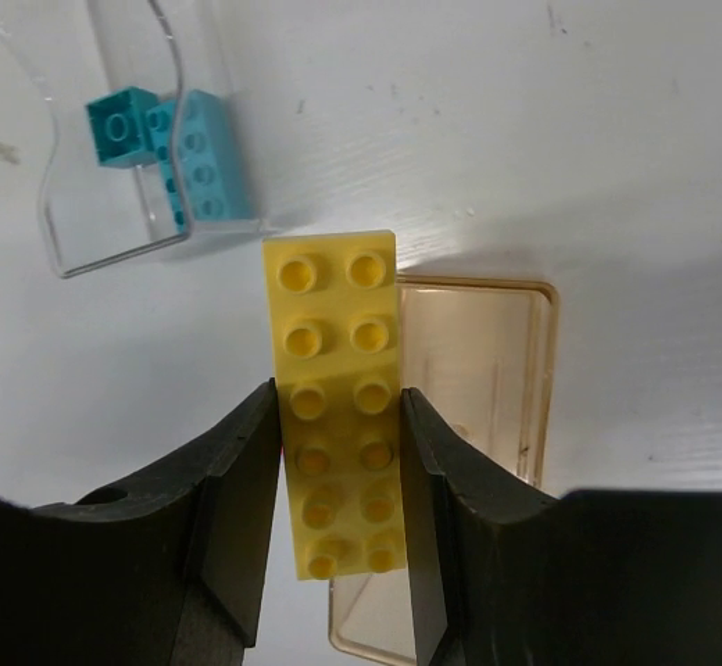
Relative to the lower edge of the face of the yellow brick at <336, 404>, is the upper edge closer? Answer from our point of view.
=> yep
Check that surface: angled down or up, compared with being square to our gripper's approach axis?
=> up
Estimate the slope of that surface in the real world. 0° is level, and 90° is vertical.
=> 23 degrees
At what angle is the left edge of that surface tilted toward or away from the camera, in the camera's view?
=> 1 degree toward
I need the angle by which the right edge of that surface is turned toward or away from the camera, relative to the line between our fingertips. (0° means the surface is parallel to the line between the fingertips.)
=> 4 degrees away
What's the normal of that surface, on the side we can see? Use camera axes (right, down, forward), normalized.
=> (0.05, 0.21, -0.98)
